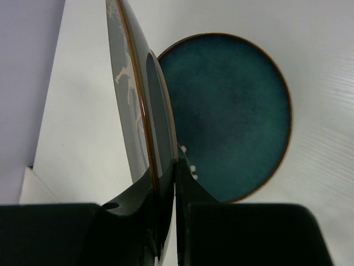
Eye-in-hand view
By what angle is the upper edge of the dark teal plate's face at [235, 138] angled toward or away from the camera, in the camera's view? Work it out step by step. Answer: Normal (right, down, forward): (-0.61, -0.06, -0.79)
Result: Away from the camera by 3°
